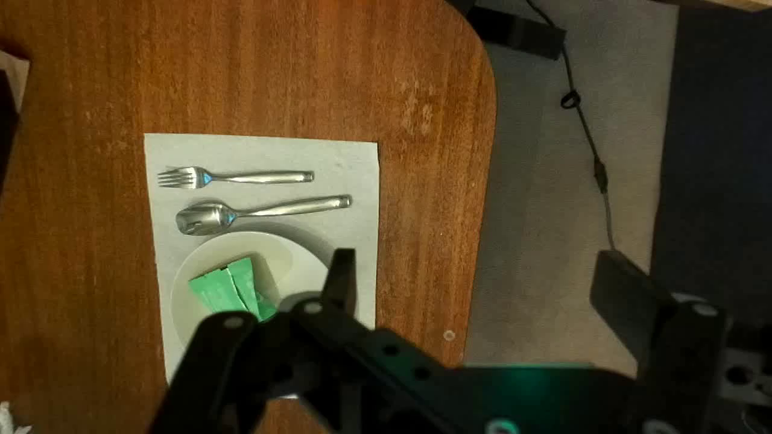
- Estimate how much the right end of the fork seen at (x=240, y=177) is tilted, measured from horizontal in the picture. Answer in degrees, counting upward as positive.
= 0
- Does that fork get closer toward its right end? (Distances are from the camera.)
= Yes
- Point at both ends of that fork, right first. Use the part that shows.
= (x=314, y=177) and (x=158, y=178)
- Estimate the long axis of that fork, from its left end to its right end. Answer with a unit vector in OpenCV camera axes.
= [1.00, 0.00, -0.07]
